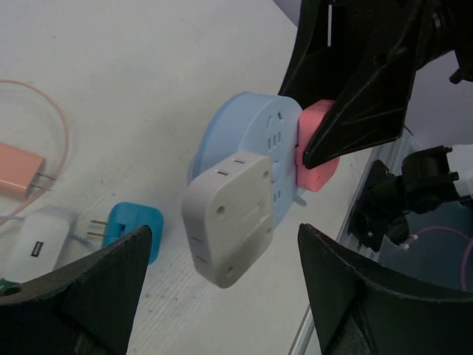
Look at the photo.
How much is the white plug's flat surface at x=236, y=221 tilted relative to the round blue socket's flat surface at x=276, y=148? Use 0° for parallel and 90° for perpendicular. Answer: 0°
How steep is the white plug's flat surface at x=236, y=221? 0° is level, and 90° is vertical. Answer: 41°
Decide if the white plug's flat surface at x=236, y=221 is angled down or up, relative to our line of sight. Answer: down
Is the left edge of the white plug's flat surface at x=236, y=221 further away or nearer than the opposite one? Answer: nearer
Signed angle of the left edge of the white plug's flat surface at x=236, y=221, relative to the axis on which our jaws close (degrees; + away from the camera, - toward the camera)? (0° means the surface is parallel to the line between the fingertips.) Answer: -51
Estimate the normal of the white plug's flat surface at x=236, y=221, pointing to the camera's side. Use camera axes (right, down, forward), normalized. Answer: x=0.78, y=0.24, z=-0.58
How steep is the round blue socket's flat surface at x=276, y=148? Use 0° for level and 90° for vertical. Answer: 41°
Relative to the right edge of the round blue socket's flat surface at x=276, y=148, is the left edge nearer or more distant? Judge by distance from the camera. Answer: nearer
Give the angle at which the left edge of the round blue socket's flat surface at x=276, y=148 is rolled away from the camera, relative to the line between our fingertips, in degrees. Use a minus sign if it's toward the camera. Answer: -51
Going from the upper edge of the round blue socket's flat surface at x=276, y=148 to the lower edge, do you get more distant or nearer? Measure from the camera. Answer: more distant
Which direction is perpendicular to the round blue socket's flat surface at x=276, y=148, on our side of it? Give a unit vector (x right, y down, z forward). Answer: x=0.78, y=0.24, z=-0.58
